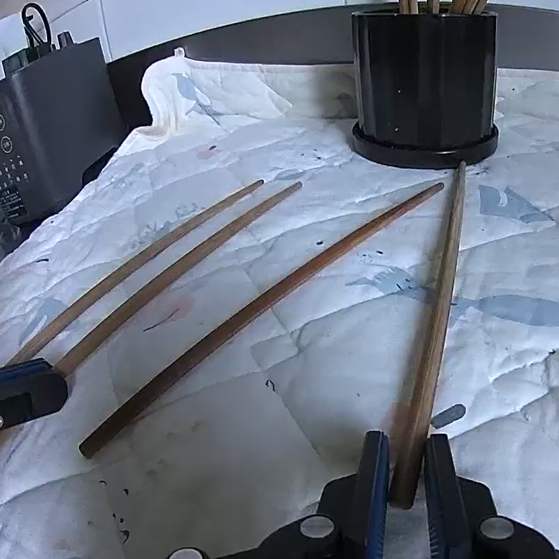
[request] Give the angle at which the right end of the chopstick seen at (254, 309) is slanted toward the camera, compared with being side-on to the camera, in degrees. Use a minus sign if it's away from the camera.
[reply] -24
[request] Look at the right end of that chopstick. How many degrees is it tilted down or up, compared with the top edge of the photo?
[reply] up by 37°
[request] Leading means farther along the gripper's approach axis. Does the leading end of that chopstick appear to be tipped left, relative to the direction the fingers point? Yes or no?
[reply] no
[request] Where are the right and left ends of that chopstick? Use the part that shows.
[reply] (442, 182) and (81, 452)
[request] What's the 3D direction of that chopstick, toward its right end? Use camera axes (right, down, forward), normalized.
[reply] [0.76, -0.53, 0.39]
